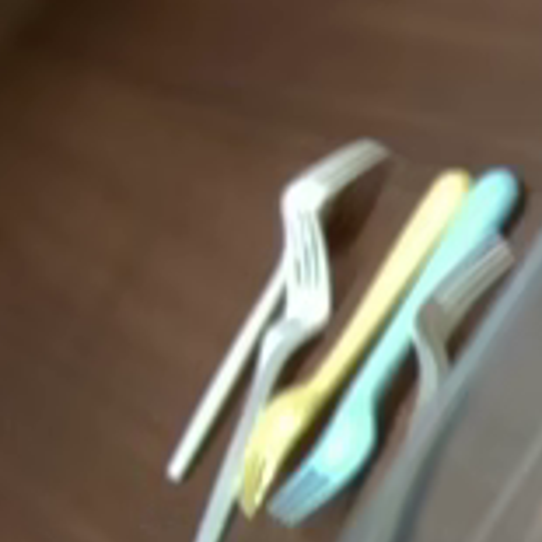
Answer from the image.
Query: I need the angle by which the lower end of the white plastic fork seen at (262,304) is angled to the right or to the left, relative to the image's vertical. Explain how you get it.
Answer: Ends: lower (174,481); upper (351,127)
Result: 27 degrees left
